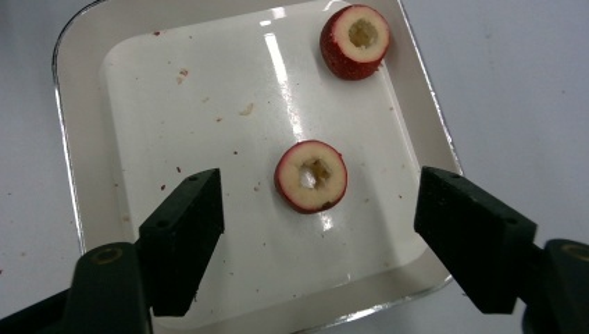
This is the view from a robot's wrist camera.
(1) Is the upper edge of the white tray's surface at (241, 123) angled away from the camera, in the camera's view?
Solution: Yes.
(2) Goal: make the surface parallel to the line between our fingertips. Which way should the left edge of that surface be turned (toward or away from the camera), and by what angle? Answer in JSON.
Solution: {"turn": "away", "degrees": 3}
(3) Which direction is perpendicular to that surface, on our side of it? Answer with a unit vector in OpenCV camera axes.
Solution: (0.07, -0.18, -0.98)
